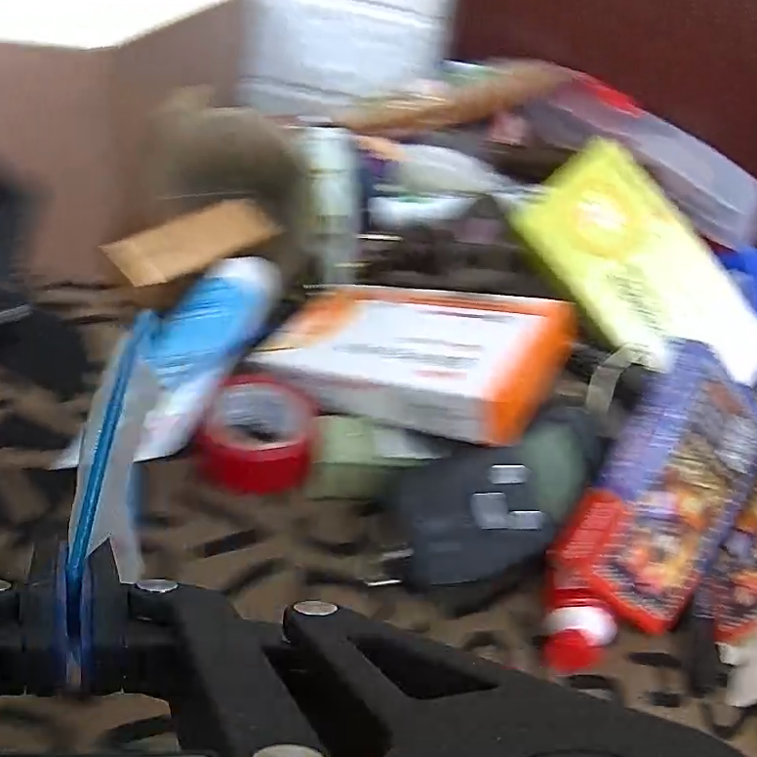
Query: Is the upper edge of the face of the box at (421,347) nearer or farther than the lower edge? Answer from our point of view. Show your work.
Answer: Normal (right, down, forward): (-0.17, -0.81, -0.55)
Result: farther
